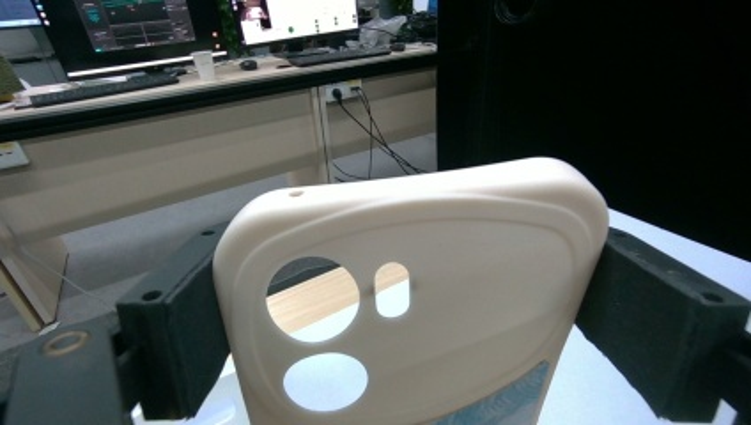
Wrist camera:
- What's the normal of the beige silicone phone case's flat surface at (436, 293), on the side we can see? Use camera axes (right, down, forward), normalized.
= (0.12, 0.37, -0.92)
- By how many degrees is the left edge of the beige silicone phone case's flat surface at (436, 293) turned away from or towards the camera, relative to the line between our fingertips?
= towards the camera by 7°
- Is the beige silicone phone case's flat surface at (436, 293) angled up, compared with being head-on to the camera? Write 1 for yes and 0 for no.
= 0
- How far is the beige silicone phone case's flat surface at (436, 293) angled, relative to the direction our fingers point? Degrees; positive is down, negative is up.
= 5
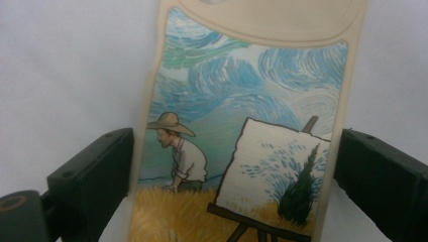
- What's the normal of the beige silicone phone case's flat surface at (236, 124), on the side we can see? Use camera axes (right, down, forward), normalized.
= (0.03, -0.01, -1.00)
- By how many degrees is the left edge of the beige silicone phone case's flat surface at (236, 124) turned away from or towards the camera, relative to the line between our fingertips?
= towards the camera by 1°
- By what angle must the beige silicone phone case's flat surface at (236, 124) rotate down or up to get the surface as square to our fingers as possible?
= turn it down by 19°
